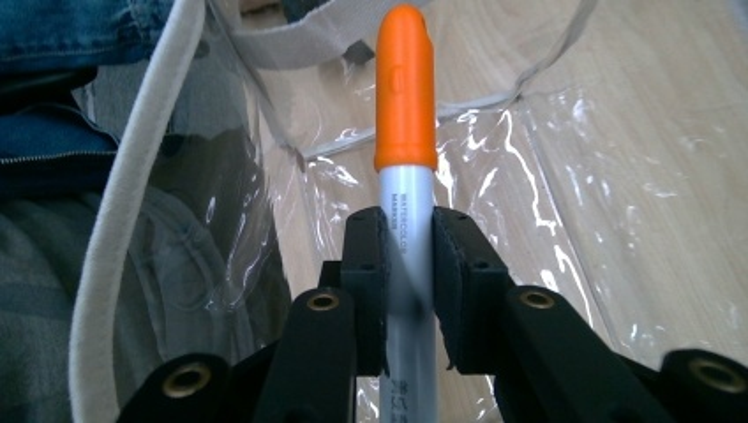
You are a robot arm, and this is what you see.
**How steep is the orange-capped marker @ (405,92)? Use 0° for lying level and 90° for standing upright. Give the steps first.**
Ends: upper (404,5); lower (405,169)
Axis, lower to upper (right, down, forward): (0.01, -0.98, 0.20)
Up: (-0.02, -0.24, -0.97)
Result: 2 degrees

